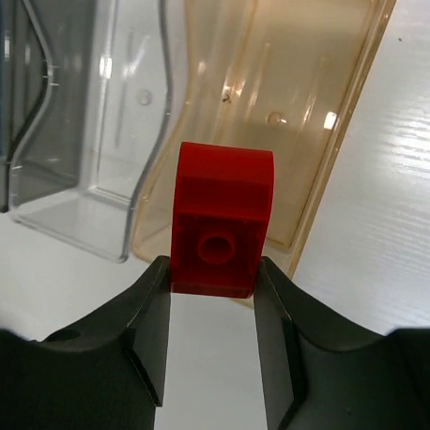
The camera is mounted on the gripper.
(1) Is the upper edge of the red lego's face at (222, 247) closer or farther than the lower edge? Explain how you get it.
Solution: Normal (right, down, forward): [-0.02, 0.50, -0.87]
Result: Closer.
